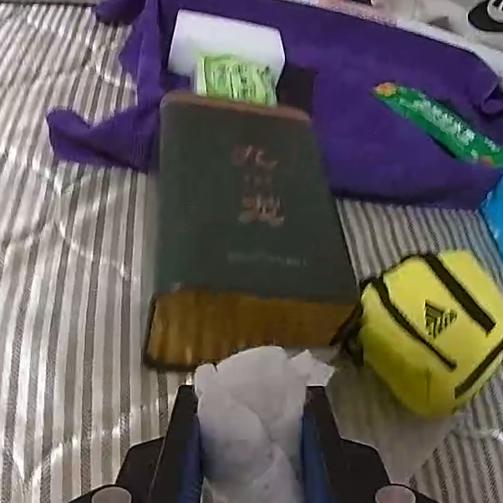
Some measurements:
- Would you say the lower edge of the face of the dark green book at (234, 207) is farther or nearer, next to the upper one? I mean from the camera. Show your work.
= Normal (right, down, forward): x=0.24, y=-0.62, z=-0.75
Result: Nearer.
